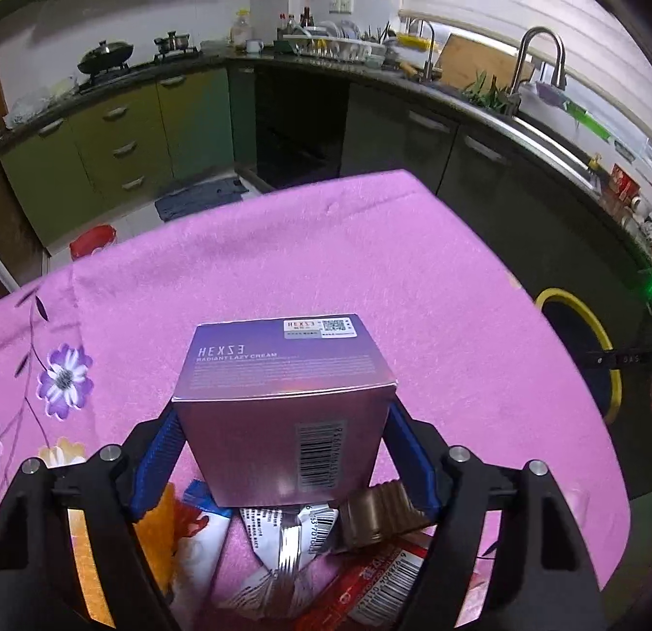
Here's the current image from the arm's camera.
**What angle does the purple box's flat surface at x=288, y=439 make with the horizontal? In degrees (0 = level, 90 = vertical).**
60°

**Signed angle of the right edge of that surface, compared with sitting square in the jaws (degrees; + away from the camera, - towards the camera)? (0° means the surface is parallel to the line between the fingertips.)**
2

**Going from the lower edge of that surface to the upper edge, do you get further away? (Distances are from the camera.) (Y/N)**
N

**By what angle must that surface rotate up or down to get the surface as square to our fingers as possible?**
turn it up by 11°

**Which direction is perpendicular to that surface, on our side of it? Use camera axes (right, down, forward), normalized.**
(0.17, 0.44, -0.88)

